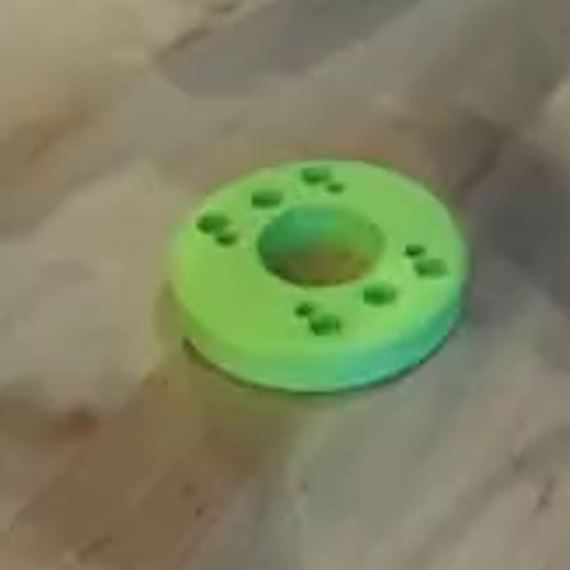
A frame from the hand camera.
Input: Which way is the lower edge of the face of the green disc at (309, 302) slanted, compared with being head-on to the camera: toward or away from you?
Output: toward me
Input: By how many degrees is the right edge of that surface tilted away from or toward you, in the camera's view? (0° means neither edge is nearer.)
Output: toward me by 4 degrees
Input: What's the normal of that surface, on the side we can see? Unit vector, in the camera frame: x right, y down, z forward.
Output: x=-0.06, y=-0.72, z=-0.69
